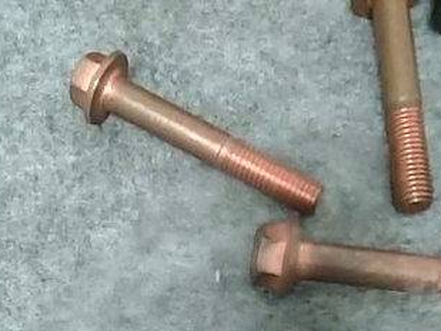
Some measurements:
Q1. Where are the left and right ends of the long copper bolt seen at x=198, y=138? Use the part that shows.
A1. x=75, y=69 and x=317, y=203

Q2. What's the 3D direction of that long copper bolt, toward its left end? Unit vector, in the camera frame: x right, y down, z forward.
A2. (-0.86, -0.47, 0.17)

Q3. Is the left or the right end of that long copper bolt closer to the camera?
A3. Right

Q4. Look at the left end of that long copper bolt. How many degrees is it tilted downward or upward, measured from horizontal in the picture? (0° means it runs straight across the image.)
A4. 29° up

